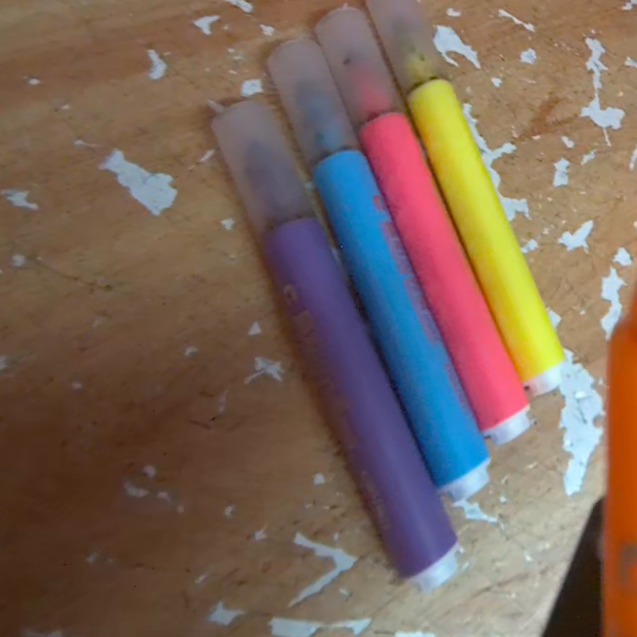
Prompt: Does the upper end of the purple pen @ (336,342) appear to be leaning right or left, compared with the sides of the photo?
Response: left

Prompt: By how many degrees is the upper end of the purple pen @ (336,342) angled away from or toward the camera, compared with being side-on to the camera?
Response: 7 degrees away

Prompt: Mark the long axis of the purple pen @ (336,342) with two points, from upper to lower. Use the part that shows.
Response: (239,103) and (435,587)

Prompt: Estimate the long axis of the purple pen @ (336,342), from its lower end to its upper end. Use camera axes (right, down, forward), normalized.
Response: (-0.39, -0.91, 0.14)

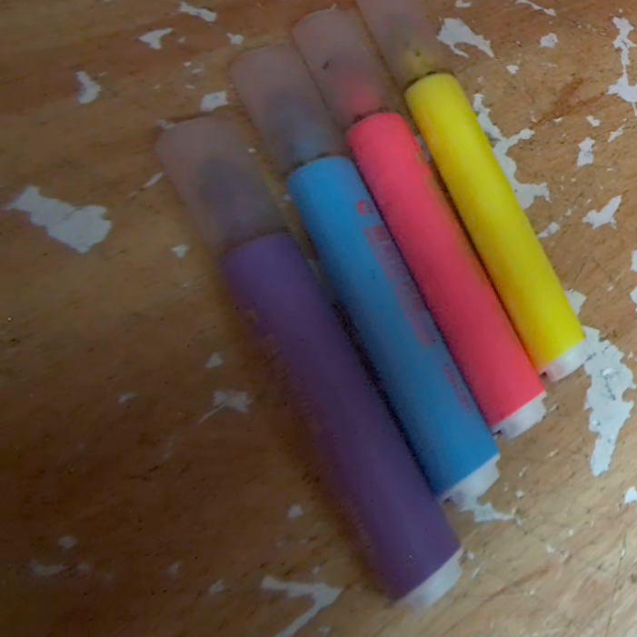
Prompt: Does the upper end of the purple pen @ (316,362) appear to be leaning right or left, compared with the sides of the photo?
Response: left

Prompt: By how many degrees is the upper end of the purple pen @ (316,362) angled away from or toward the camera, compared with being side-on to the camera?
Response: 10 degrees away

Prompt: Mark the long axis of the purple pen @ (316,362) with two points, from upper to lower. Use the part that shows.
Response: (186,122) and (441,595)

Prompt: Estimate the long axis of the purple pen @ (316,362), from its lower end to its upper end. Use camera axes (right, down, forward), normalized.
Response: (-0.46, -0.87, 0.20)

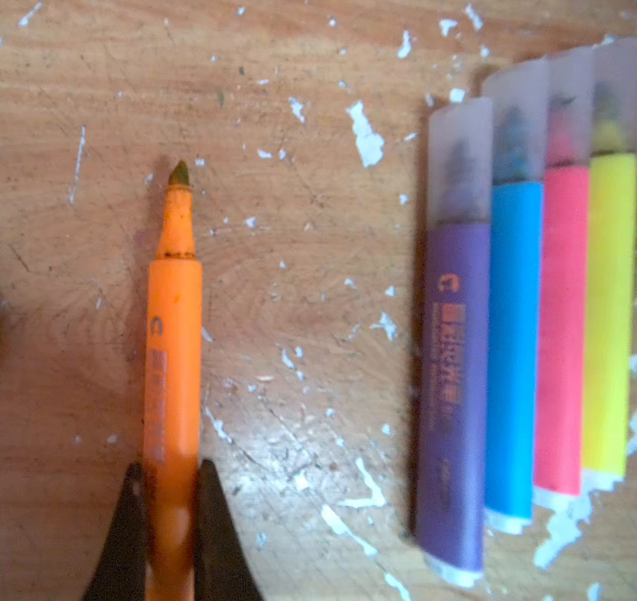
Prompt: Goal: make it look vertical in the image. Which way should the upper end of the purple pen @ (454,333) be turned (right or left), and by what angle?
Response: turn it 1 degree left

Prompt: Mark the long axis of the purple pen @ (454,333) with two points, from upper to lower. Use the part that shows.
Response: (459,102) and (449,582)

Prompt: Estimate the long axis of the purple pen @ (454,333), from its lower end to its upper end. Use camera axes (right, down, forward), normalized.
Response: (0.05, -1.00, 0.05)

